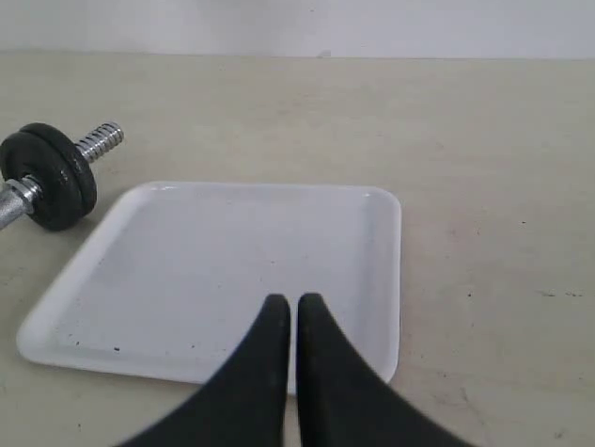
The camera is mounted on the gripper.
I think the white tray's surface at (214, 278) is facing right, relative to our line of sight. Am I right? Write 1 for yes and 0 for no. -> 0
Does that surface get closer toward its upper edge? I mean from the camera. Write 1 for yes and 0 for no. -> 0
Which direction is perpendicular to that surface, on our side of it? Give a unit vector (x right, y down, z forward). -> (-0.12, -0.74, -0.66)
